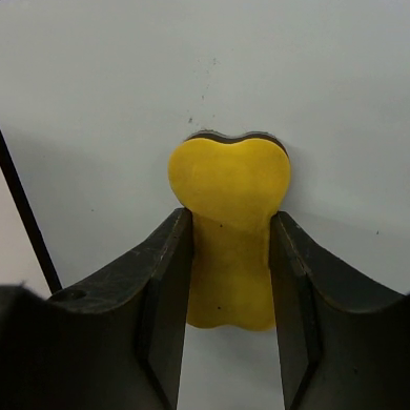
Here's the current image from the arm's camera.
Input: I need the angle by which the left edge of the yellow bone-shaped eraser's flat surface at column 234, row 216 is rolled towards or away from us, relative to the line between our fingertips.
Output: Away by 3 degrees.
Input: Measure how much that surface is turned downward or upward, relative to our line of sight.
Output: Down by 17 degrees.
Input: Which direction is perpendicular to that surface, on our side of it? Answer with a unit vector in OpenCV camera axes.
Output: x=-0.11, y=0.27, z=-0.96
